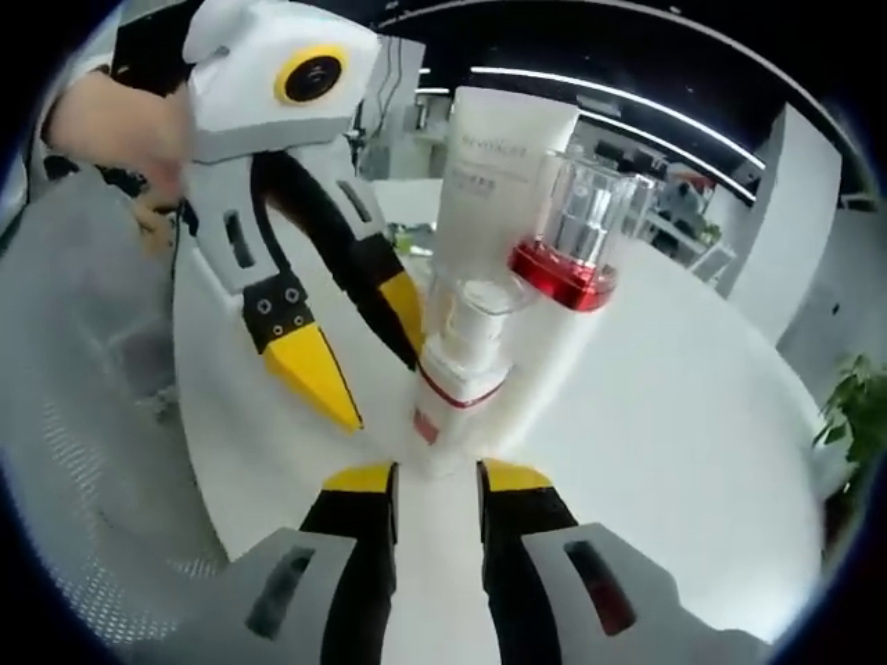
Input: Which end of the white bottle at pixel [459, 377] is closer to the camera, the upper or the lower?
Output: upper
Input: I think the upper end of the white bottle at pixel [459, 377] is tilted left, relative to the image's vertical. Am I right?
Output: no
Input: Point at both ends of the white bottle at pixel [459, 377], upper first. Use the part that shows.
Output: [490, 281] and [424, 472]
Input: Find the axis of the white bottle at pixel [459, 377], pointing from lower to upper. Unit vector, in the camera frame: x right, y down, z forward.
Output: (0.22, -0.82, -0.52)
